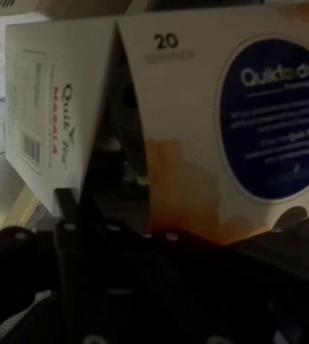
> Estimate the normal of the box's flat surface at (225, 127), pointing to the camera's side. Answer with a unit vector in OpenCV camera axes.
x=0.52, y=0.09, z=-0.85
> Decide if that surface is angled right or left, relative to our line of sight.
right
